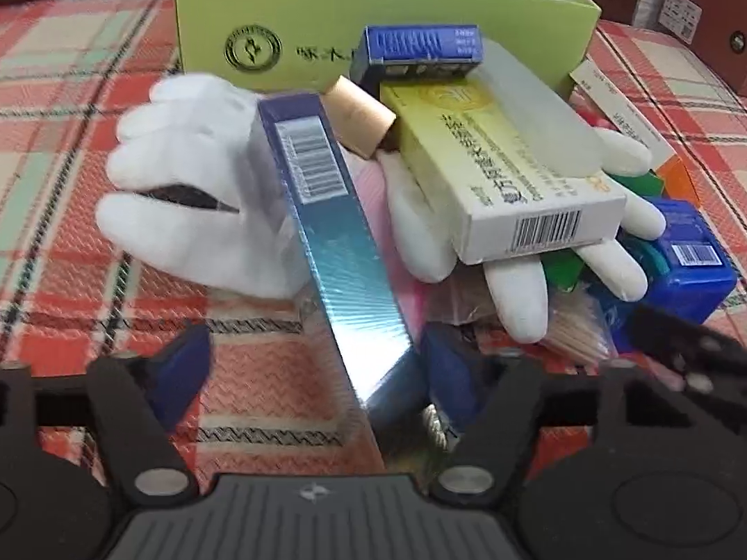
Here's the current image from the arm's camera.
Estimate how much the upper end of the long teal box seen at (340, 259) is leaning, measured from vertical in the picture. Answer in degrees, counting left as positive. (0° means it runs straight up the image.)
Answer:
20
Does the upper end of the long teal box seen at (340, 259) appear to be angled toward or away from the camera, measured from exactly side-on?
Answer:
Away.
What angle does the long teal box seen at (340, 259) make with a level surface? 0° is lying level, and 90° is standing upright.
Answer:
22°.
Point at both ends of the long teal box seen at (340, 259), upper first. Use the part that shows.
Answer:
(278, 93) and (401, 424)
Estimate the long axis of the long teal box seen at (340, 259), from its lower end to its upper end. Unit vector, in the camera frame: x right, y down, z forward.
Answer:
(-0.36, -0.92, 0.16)
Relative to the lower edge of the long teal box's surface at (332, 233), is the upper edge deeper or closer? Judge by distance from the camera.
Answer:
Deeper.
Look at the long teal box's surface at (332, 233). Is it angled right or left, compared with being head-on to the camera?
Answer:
Right.
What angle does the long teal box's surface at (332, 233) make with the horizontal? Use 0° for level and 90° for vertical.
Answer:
24°.
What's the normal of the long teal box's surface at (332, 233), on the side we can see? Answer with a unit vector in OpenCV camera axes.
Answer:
(0.27, -0.24, -0.93)
